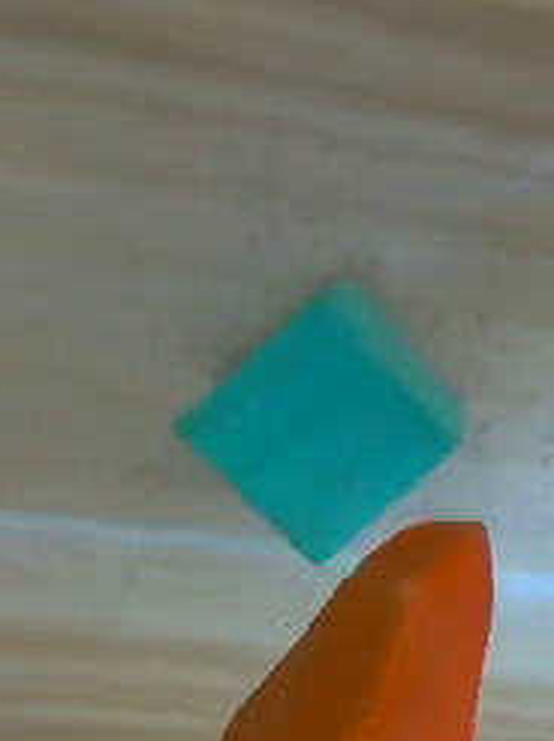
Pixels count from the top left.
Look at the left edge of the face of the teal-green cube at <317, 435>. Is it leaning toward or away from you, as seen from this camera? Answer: away
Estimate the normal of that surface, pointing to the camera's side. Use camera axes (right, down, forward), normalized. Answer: x=-0.18, y=0.16, z=-0.97
